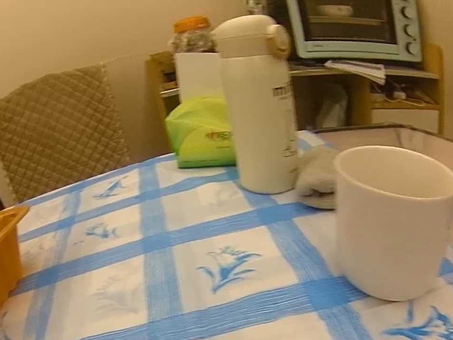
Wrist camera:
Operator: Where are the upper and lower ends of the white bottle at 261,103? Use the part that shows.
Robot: 247,15 and 269,193
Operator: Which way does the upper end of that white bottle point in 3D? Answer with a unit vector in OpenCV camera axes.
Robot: (-0.12, -0.92, -0.38)
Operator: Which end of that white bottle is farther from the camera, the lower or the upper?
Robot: the lower end
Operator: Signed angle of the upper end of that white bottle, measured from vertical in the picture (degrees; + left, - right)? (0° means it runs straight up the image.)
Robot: 7
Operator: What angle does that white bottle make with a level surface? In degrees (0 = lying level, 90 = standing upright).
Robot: 87 deg
